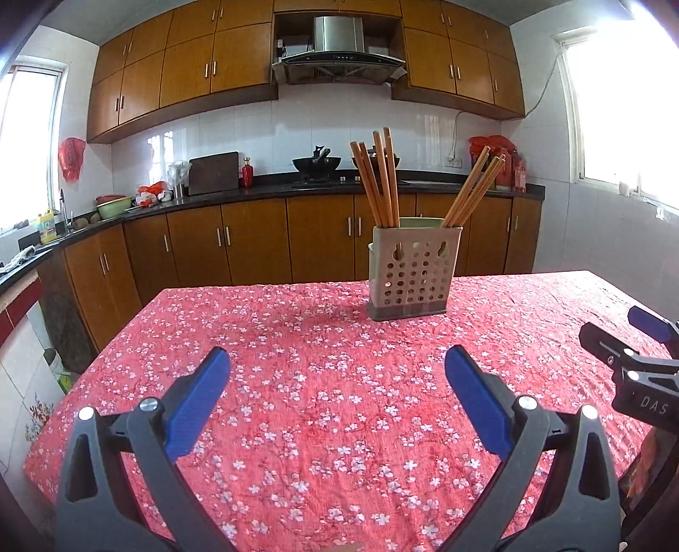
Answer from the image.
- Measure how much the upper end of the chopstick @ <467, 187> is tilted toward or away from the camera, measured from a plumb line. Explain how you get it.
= Ends: upper <488, 146>; lower <444, 228>
Axis, lower to upper (right, down, forward): [0.29, -0.71, -0.64]
Up: [-0.02, -0.92, -0.38]
Result: toward by 9°
